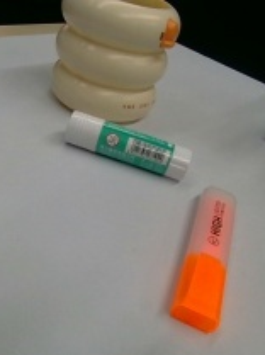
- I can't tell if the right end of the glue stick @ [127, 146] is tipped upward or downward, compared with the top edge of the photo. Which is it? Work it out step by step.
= Ends: right [187, 167]; left [68, 125]
Result: Down
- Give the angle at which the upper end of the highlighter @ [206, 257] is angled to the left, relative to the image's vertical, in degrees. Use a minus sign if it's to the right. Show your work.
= Ends: upper [218, 188]; lower [193, 329]
Result: -10
